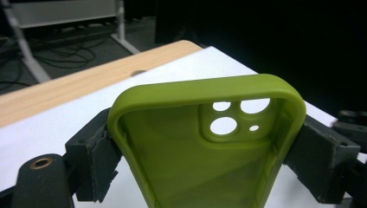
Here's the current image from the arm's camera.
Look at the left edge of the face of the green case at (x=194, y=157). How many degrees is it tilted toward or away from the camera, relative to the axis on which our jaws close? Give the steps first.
Normal (right, down, forward): (0.03, 0.54, -0.84)
Line between the fingertips: (1.00, 0.01, 0.00)
Result: 2° toward the camera
